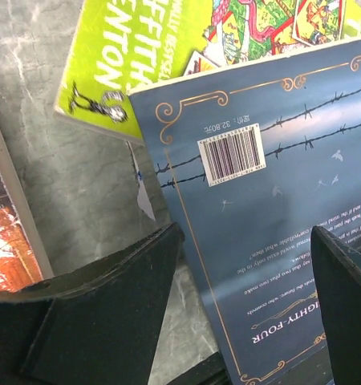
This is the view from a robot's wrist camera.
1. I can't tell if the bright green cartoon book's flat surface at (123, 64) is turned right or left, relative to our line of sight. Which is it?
right
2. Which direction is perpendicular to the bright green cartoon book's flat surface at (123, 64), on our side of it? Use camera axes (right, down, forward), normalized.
x=0.37, y=0.11, z=-0.92
